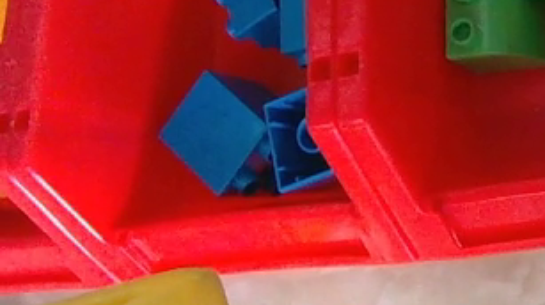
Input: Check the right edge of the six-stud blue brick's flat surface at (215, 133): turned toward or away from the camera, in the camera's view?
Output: toward the camera
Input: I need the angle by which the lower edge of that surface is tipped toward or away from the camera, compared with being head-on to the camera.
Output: 8 degrees toward the camera
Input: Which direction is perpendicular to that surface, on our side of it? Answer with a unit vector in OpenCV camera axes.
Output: x=-0.59, y=-0.08, z=-0.80
